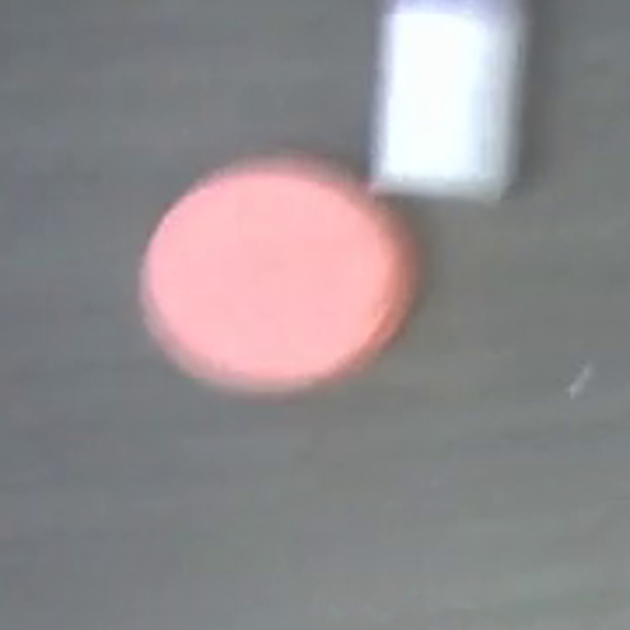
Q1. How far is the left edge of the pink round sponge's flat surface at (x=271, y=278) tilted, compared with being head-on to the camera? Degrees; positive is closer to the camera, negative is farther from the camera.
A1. -22

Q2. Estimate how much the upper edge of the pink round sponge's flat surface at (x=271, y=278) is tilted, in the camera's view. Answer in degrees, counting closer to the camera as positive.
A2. -3

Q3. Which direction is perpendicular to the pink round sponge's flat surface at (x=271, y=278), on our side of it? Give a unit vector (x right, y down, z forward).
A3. x=-0.35, y=-0.03, z=-0.94

